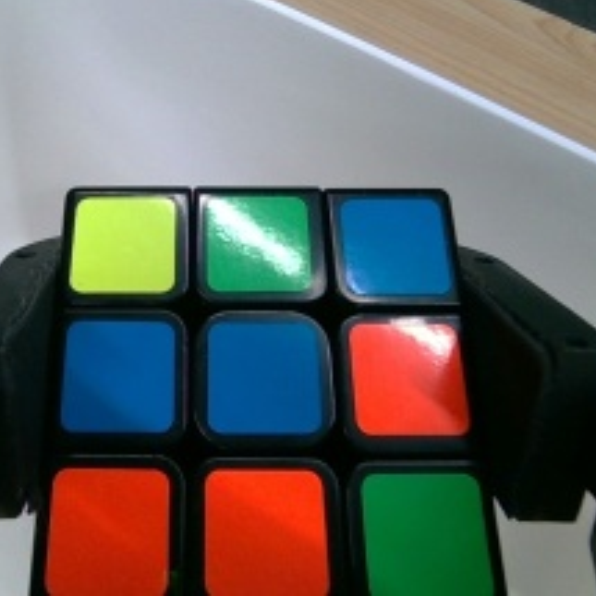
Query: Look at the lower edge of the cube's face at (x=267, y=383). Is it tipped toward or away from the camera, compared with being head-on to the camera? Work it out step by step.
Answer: Normal (right, down, forward): [0.14, -0.33, -0.93]
Result: toward the camera
